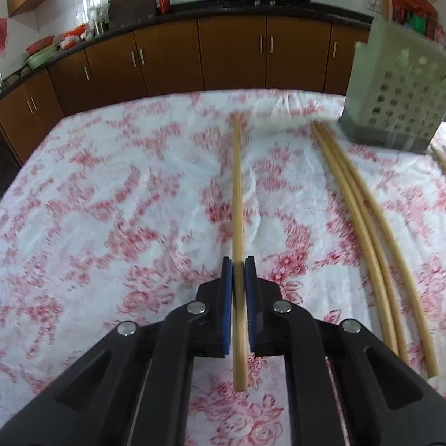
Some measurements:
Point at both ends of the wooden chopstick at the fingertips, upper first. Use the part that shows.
[236, 113] and [240, 392]
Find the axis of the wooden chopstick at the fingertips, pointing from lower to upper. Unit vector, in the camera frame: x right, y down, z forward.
[0.03, -0.79, 0.61]
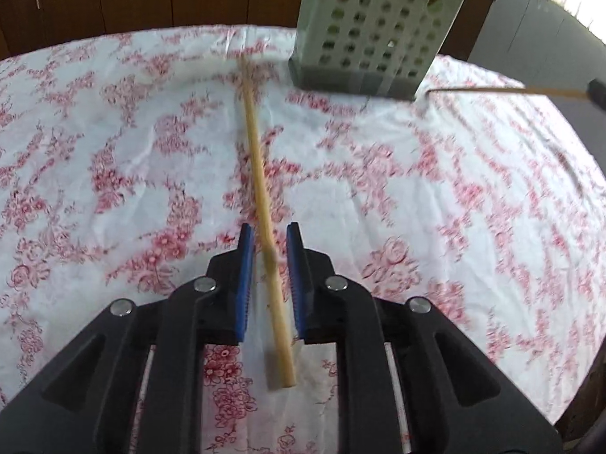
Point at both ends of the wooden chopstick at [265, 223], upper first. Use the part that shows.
[243, 57] and [290, 387]
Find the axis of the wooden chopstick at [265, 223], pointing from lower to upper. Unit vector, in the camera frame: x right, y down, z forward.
[-0.20, -0.89, 0.41]
